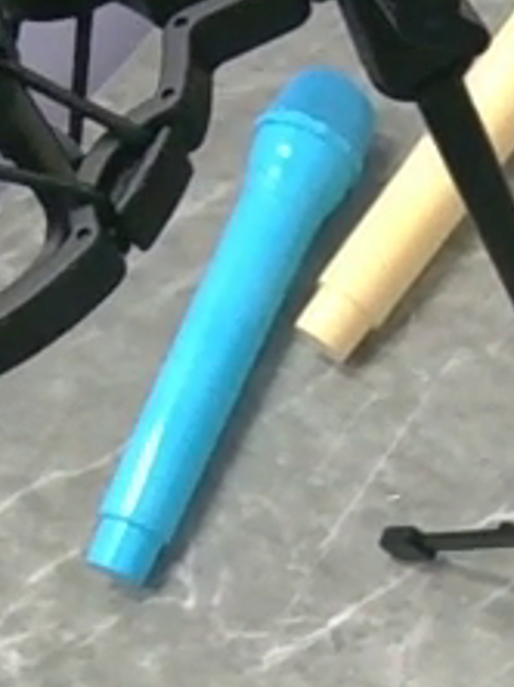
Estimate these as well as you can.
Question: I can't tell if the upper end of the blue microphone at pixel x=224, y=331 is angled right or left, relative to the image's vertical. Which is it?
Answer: Right

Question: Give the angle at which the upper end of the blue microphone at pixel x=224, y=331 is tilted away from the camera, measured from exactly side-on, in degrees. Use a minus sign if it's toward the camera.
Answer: 19

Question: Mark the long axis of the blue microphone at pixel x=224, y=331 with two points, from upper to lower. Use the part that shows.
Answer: x=342, y=75 and x=112, y=576

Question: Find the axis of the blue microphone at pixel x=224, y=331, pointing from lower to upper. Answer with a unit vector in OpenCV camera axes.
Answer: [0.40, -0.86, 0.32]

